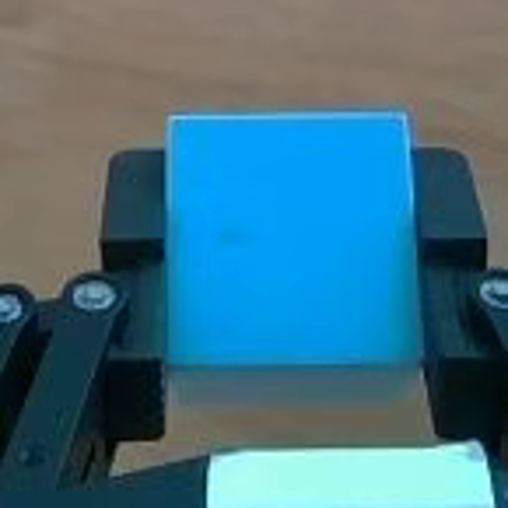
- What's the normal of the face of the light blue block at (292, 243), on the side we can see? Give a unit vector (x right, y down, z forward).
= [-0.01, -0.31, -0.95]
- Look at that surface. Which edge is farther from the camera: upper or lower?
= upper
